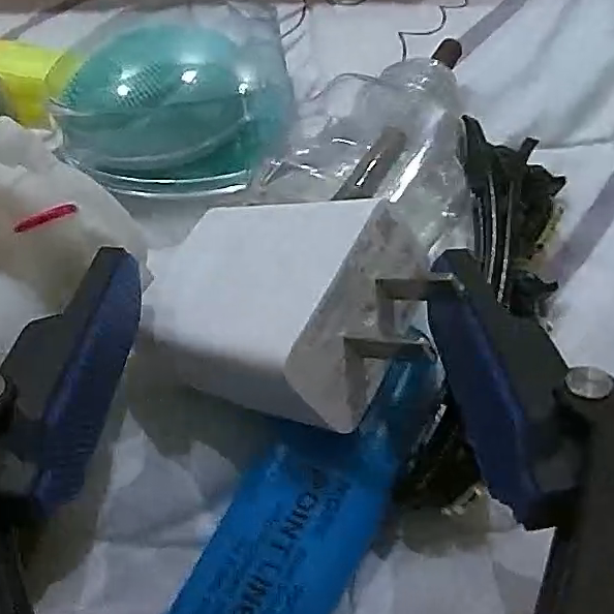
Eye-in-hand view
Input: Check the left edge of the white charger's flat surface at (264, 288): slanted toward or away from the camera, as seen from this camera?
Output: away
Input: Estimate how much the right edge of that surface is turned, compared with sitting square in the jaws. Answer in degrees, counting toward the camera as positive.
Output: 24
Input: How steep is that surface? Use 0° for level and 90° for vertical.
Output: 23°
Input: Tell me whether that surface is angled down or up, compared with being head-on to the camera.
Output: up
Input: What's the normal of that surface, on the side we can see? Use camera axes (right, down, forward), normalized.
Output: x=-0.39, y=-0.63, z=-0.67
